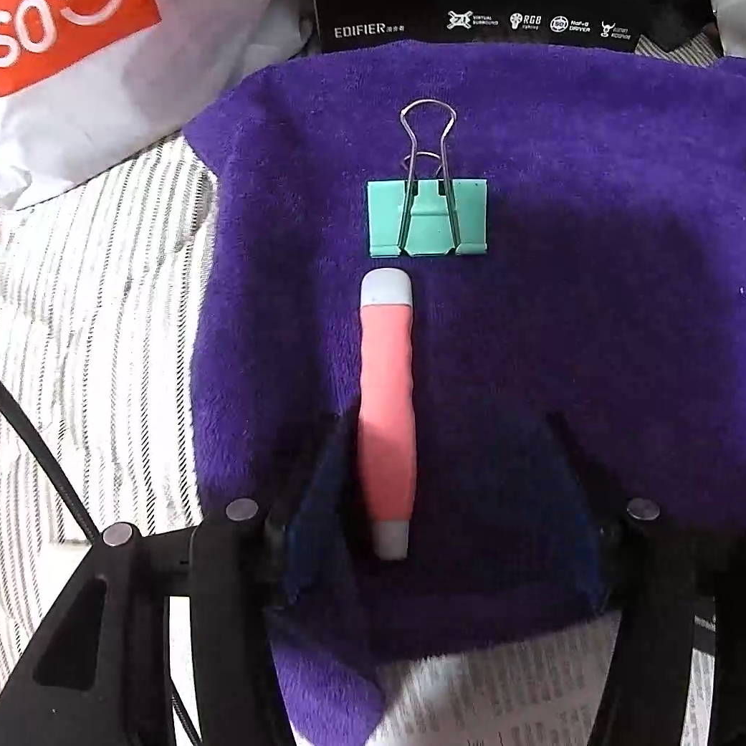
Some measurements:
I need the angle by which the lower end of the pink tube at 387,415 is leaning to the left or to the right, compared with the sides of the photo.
1 degree right.
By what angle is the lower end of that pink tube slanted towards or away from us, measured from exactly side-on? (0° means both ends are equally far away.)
14 degrees towards.
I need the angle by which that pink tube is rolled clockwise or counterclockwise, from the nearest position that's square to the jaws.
4 degrees CCW.
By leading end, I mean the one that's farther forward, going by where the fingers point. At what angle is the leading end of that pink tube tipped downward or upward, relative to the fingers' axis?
49 degrees up.
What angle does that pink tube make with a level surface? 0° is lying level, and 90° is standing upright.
1 degree.
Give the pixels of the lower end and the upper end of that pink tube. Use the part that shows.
392,560 and 387,268
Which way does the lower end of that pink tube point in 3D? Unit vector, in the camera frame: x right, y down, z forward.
(-0.01, 0.95, -0.30)
